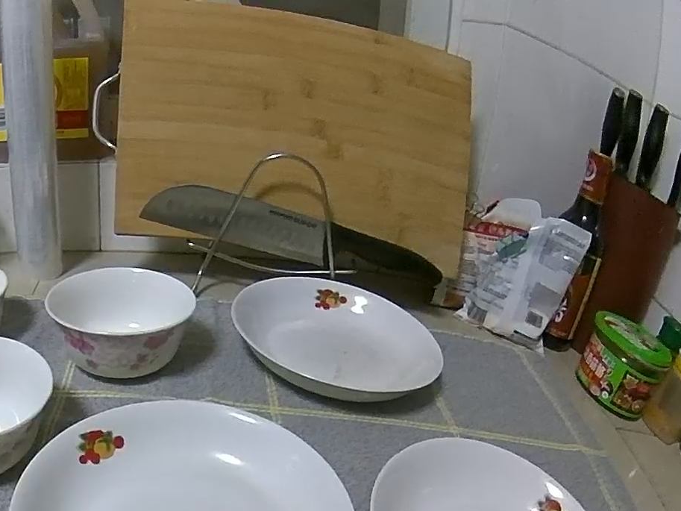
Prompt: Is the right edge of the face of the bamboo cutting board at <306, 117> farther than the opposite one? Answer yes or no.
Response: Yes.

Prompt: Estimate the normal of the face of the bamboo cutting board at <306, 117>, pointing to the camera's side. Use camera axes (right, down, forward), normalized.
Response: x=0.29, y=0.06, z=-0.95

